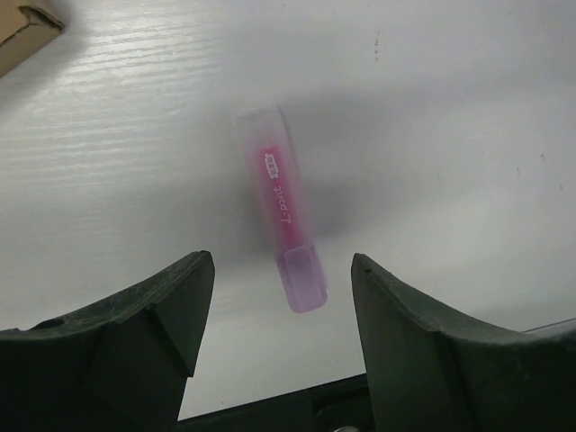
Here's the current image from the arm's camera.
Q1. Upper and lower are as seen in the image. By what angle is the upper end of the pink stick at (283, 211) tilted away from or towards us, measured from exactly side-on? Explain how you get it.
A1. Ends: upper (258, 111); lower (308, 311)
Axis, lower to upper (right, down, forward): (-0.24, -0.94, -0.25)
Result: 15° towards us

